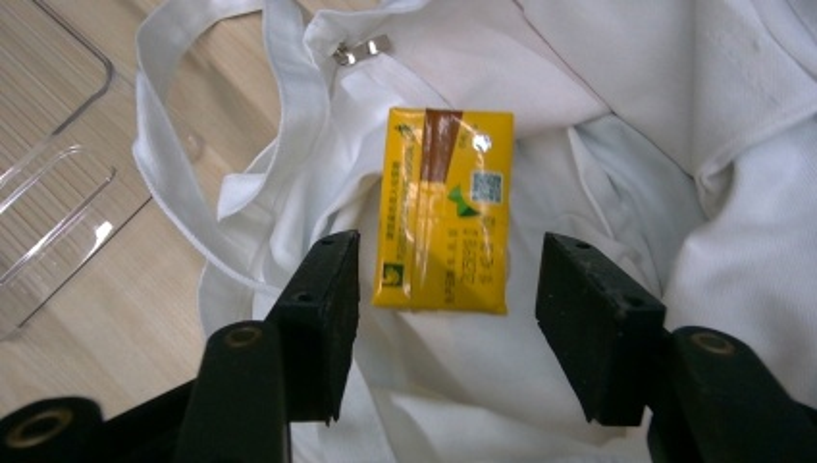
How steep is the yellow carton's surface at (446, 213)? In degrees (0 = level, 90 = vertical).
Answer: 0 degrees
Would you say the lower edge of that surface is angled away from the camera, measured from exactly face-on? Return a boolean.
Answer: False
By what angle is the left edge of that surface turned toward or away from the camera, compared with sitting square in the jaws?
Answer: Away by 3 degrees
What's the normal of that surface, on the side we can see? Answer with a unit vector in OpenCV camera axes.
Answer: x=-0.04, y=-0.18, z=-0.98
